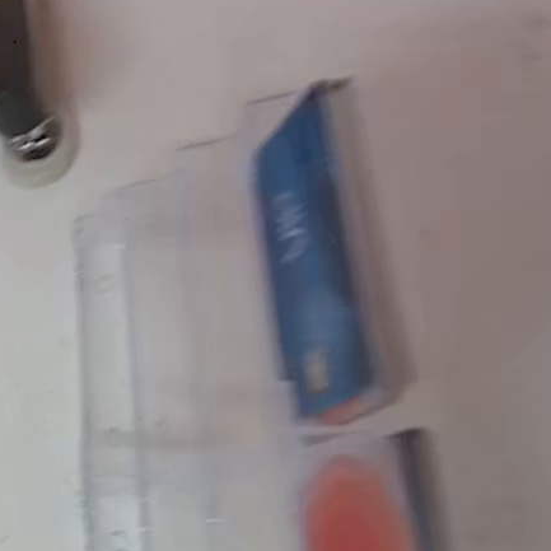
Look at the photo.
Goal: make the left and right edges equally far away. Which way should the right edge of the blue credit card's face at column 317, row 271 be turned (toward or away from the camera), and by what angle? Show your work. Normal (right, down, forward): x=-0.89, y=-0.04, z=-0.45
Result: turn it away from the camera by 61 degrees
